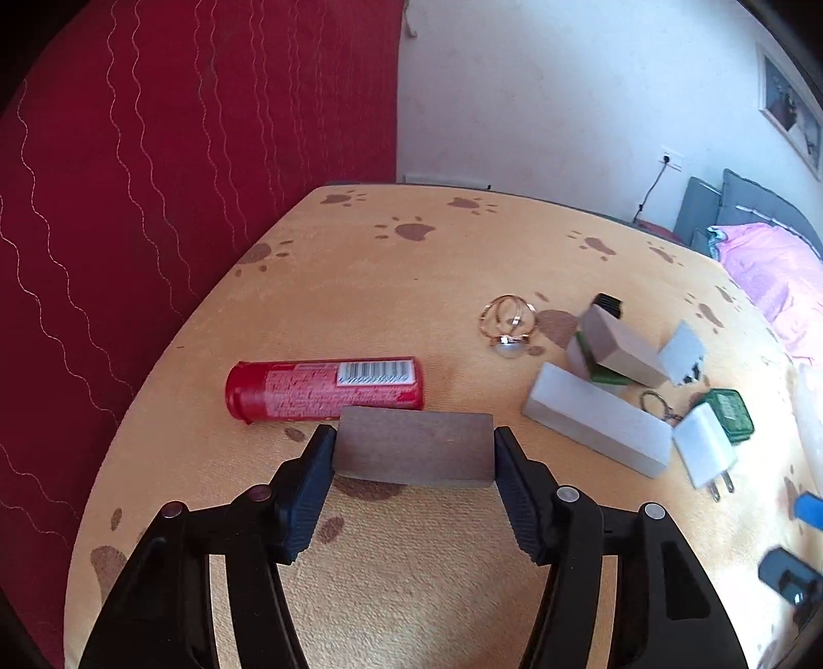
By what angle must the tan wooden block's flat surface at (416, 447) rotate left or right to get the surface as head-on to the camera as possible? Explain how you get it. Normal (right, down, forward): (-0.04, -0.58, -0.82)
Result: turn it right by 2°
